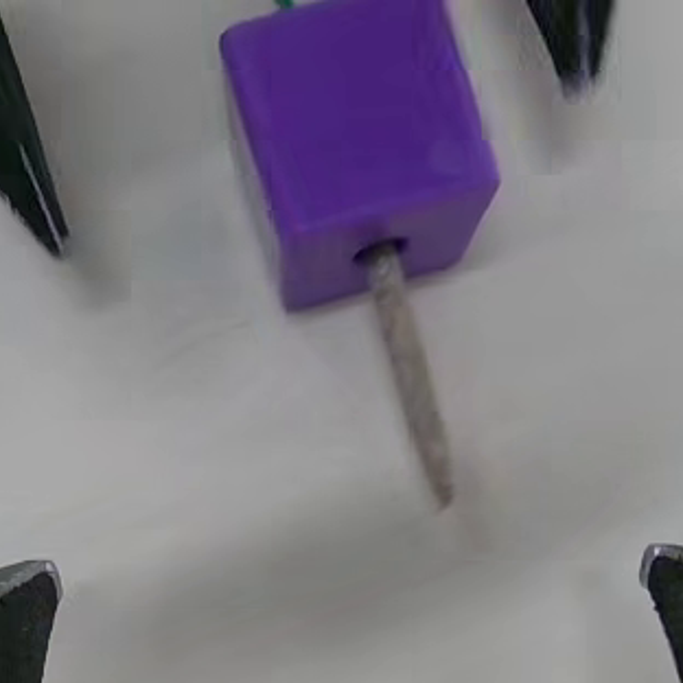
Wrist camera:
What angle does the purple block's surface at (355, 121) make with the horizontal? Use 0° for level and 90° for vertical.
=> 2°
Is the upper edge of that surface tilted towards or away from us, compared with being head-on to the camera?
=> Away
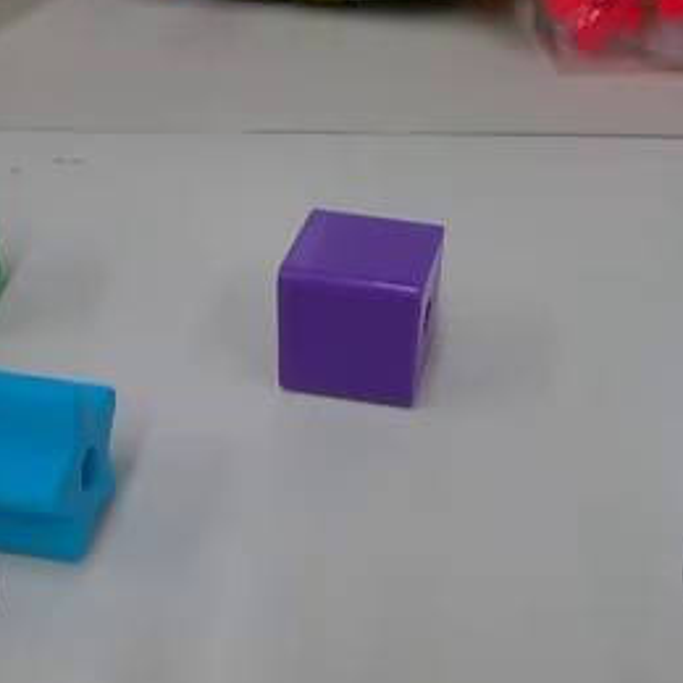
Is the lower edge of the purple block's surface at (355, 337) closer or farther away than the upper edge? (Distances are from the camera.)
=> Farther away
